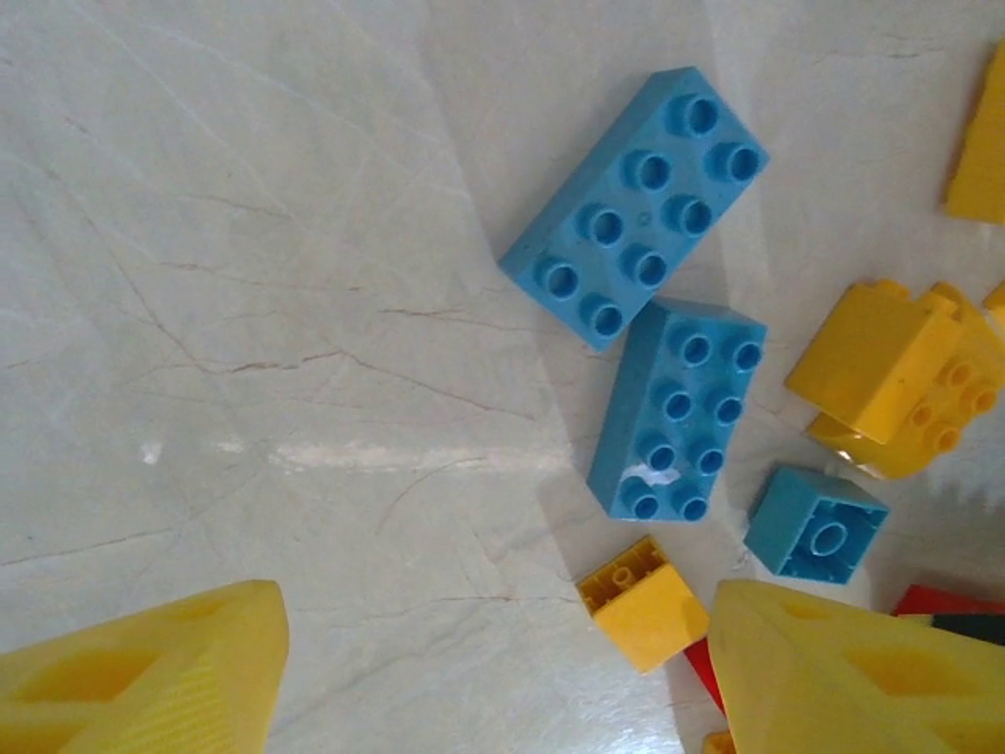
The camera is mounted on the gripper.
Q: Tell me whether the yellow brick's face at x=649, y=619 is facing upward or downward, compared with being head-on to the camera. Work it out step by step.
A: Normal (right, down, forward): x=0.22, y=0.38, z=-0.90
Result: Down
